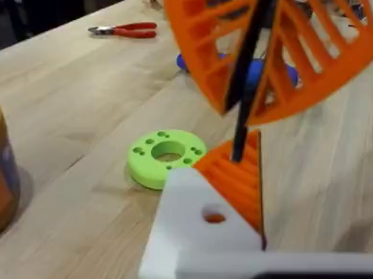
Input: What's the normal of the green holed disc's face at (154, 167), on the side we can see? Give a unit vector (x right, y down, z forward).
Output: (-0.04, -0.79, -0.62)
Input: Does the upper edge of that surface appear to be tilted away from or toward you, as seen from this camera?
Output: away from me
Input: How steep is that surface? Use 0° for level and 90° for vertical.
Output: 0 degrees
